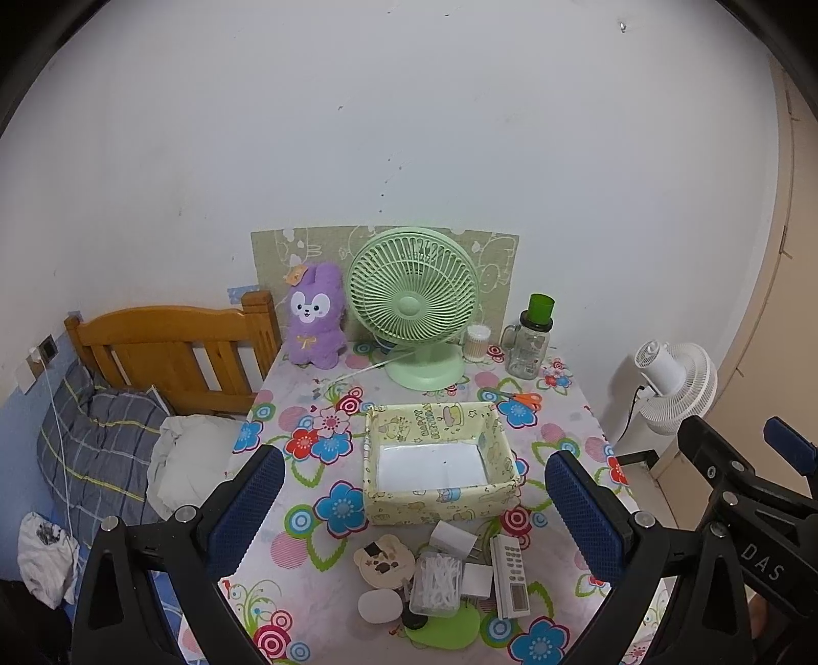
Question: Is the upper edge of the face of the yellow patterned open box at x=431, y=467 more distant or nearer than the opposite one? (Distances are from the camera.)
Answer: more distant

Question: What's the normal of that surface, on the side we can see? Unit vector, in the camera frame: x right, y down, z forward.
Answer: (0.03, -0.83, -0.55)

